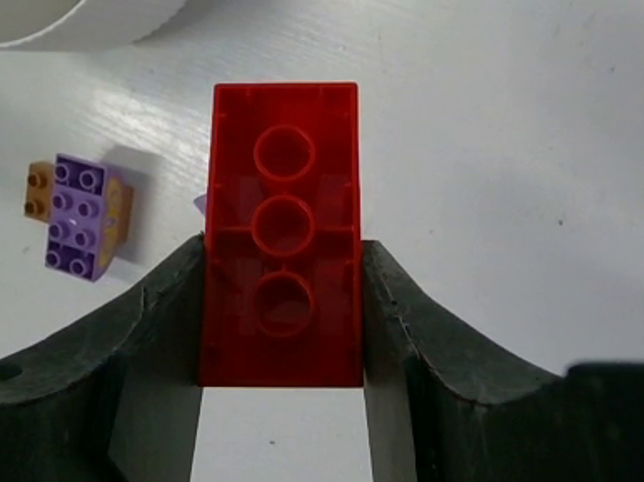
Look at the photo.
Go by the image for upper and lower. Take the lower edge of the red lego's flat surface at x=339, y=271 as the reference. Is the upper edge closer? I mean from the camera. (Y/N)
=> N
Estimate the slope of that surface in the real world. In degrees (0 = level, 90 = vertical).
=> 31 degrees
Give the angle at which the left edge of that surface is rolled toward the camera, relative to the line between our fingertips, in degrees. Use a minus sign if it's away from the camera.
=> -3
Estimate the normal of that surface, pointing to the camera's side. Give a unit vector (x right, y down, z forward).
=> [-0.04, -0.23, -0.97]
